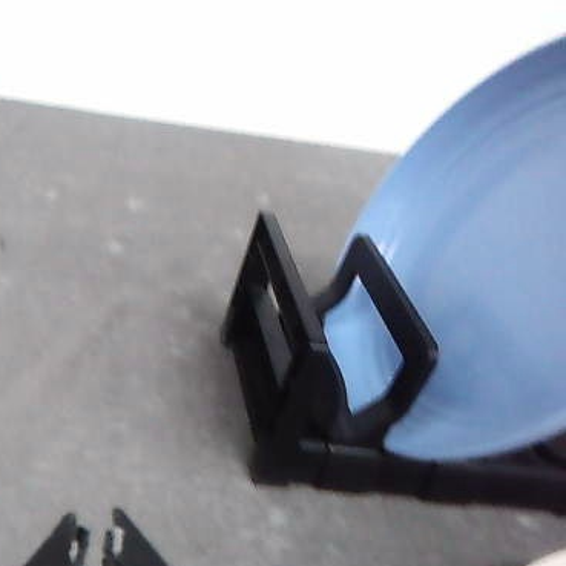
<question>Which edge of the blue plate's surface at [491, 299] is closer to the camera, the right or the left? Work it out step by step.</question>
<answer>Normal (right, down, forward): x=-0.78, y=-0.43, z=-0.46
Result: right</answer>
